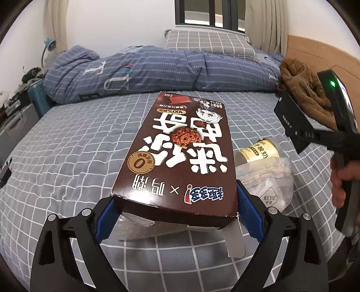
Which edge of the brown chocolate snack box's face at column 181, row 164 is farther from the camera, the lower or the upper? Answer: Upper.
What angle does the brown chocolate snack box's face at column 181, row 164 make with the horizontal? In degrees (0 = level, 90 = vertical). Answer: 13 degrees.
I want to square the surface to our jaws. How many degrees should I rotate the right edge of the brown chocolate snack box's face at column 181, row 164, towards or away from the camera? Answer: Turn it towards the camera by 6 degrees.
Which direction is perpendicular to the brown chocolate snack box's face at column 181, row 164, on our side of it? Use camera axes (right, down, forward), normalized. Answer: x=0.13, y=-0.66, z=-0.74
